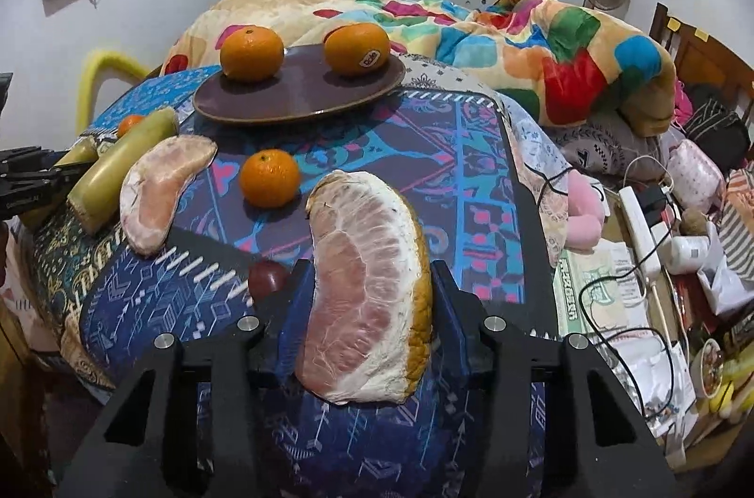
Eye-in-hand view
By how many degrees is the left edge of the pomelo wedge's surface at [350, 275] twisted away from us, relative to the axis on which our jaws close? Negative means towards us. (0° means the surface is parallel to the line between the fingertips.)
26
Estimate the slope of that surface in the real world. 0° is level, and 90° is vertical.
27 degrees
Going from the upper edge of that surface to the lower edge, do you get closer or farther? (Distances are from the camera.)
closer
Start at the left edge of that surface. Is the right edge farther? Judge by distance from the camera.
no
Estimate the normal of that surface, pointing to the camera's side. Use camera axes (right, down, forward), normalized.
x=-0.41, y=-0.44, z=-0.80
